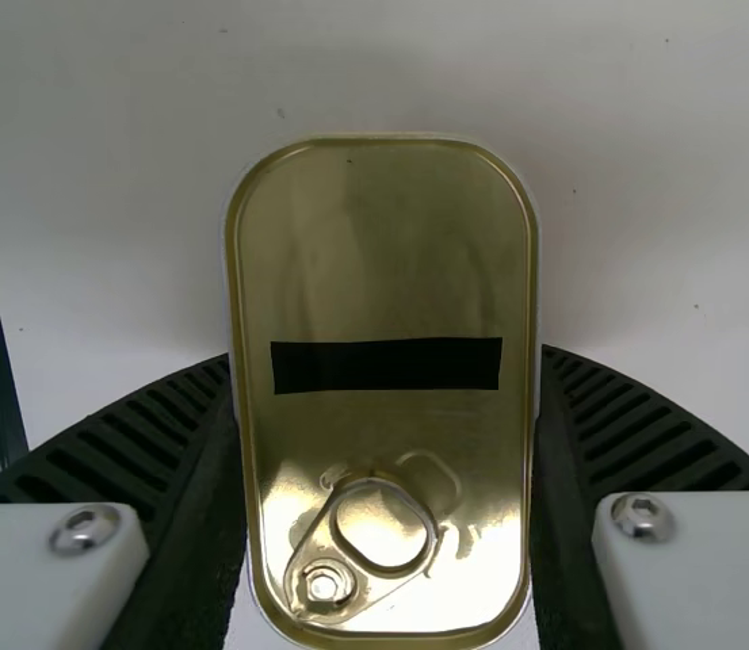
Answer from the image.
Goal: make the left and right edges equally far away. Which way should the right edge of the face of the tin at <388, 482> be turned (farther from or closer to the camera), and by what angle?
Turn it farther from the camera by 5°.
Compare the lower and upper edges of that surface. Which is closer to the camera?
Upper.
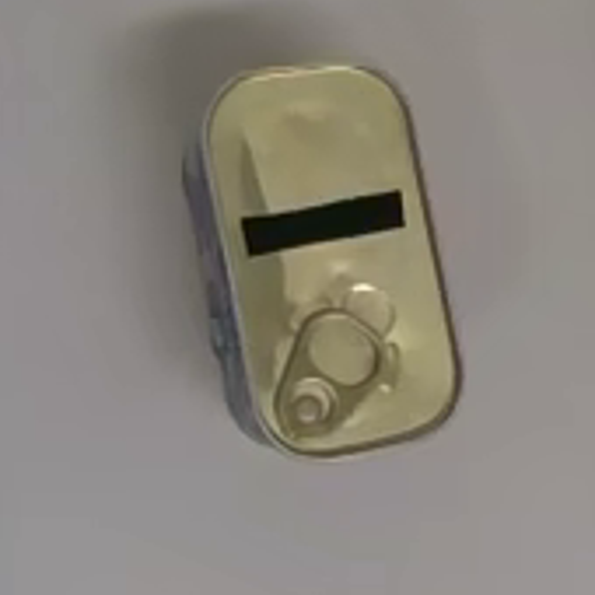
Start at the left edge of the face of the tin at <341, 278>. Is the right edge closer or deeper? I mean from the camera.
Deeper.
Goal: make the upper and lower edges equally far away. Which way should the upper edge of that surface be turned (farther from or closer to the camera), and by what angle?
Turn it closer to the camera by 6°.
